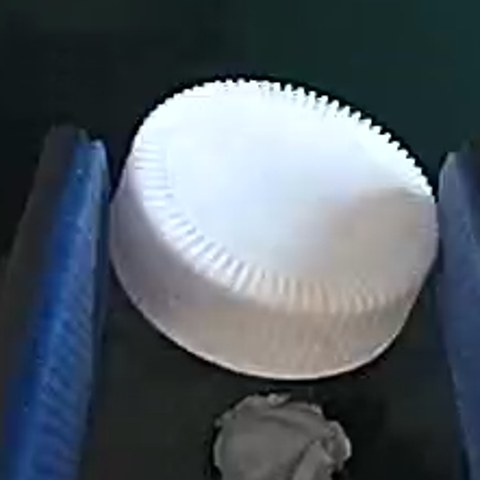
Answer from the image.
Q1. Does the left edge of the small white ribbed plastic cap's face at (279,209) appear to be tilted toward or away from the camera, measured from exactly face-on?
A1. toward

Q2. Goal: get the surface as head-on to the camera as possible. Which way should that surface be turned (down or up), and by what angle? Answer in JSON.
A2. {"turn": "down", "degrees": 39}

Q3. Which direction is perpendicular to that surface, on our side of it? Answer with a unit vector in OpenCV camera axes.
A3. [0.20, -0.60, -0.78]

